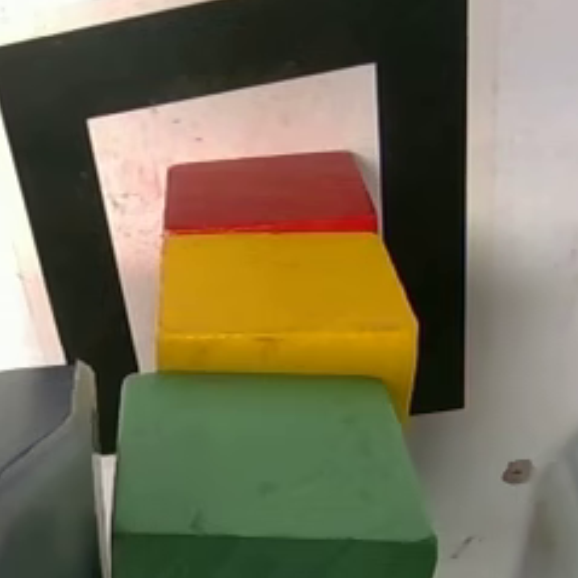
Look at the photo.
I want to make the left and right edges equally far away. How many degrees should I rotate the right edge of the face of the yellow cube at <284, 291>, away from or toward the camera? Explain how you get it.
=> Normal (right, down, forward): x=0.01, y=-0.89, z=-0.45
Result: 0 degrees
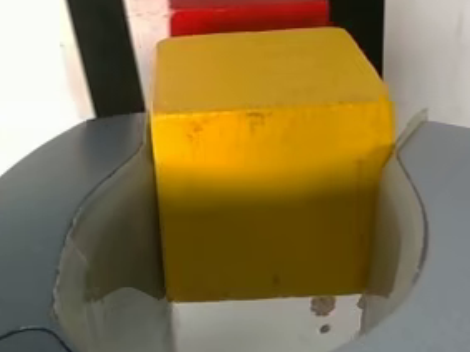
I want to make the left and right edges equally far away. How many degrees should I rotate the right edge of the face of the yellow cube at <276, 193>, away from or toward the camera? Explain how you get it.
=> Normal (right, down, forward): x=0.04, y=0.38, z=-0.92
Result: Turn it toward the camera by 6 degrees
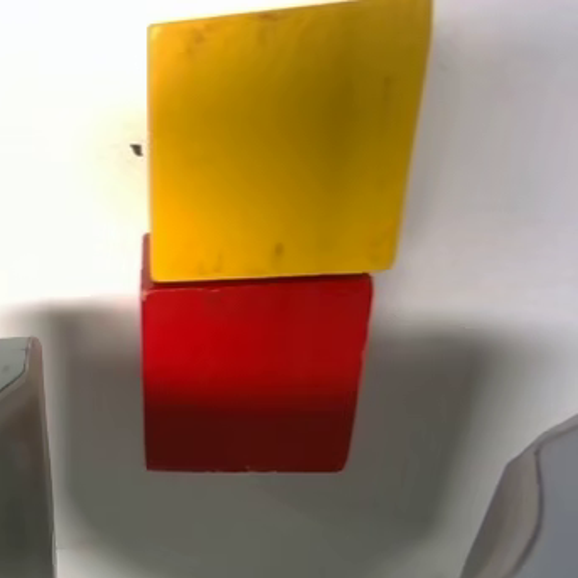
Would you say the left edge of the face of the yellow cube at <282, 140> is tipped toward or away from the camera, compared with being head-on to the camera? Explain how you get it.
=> Normal (right, down, forward): x=0.18, y=0.36, z=-0.91
Result: Toward the camera
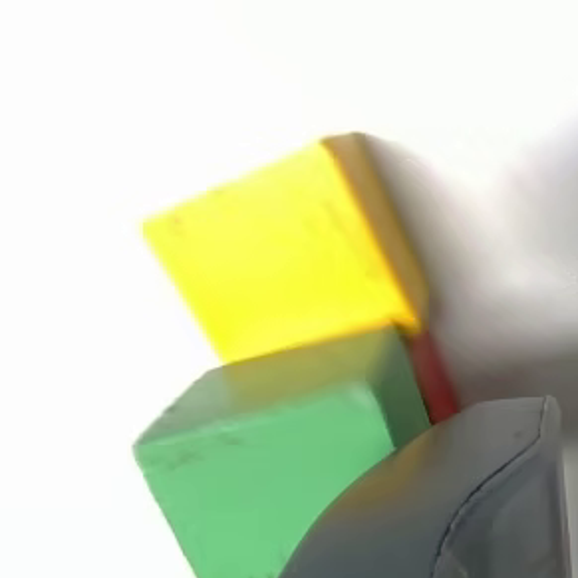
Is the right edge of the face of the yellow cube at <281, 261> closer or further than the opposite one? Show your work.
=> Normal (right, down, forward): x=-0.21, y=0.26, z=-0.94
Result: Closer
